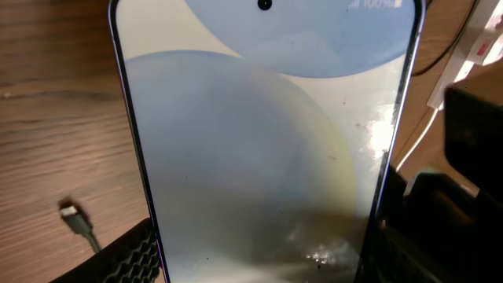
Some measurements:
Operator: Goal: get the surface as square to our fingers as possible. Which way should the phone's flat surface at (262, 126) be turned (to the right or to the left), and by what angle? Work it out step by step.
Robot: Normal (right, down, forward): (0.00, 0.39, -0.92)
Fingers: (0.01, -0.44, 0.90)
Result: 0 degrees.
